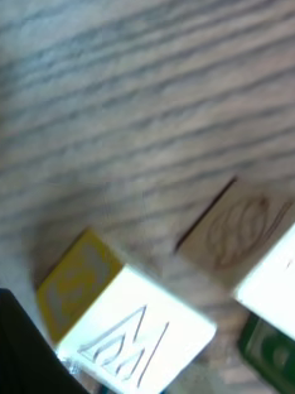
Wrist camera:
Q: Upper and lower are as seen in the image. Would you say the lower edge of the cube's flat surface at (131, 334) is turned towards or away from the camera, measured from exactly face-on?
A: Away from the camera.
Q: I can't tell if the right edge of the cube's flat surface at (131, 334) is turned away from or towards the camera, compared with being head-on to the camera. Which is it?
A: Away from the camera.
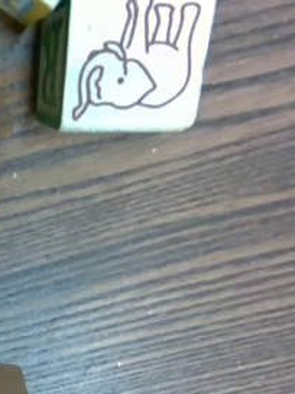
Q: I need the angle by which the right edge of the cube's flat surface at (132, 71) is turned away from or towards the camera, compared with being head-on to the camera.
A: Away from the camera by 21 degrees.
